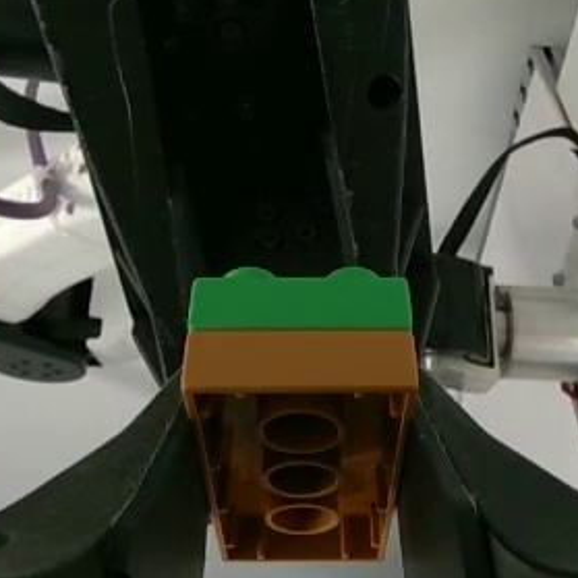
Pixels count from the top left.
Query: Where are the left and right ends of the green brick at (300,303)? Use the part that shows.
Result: (189,306) and (410,299)
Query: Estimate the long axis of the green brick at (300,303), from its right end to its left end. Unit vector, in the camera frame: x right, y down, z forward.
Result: x=-1.00, y=0.03, z=0.03
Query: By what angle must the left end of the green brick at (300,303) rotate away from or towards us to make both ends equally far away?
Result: Turn it towards us by 1°.
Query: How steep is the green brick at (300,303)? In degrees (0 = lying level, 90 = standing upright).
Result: 84°.
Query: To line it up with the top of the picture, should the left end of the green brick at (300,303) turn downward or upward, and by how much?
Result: Turn it up by 2°.
